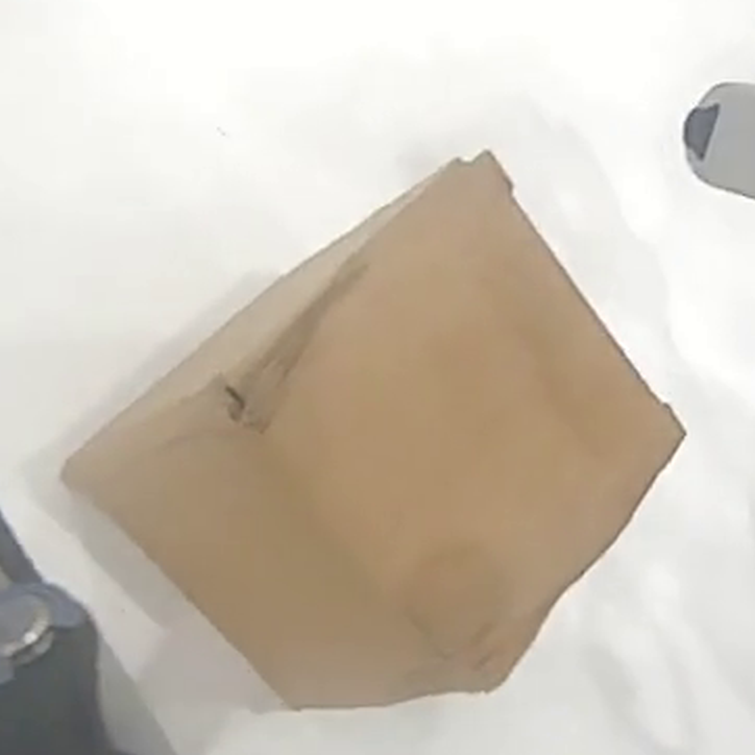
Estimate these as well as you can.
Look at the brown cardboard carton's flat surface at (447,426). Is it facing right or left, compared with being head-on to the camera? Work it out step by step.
Normal (right, down, forward): [0.52, -0.16, -0.84]
Result: Right.

